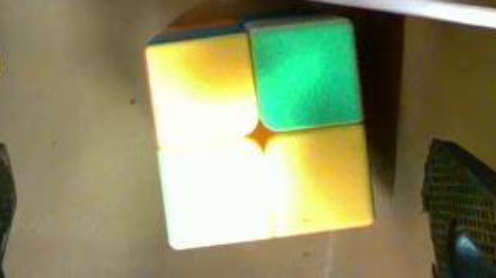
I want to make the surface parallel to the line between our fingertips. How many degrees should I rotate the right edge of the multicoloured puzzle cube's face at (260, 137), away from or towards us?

turn it towards us by 3°

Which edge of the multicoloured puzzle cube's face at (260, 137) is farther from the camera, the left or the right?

the right edge

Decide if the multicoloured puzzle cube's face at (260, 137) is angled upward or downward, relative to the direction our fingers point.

upward

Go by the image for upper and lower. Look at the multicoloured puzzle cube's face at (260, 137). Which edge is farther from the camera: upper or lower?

the lower edge

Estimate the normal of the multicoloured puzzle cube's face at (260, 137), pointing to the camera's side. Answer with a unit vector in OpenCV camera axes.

(0.12, 0.32, -0.94)

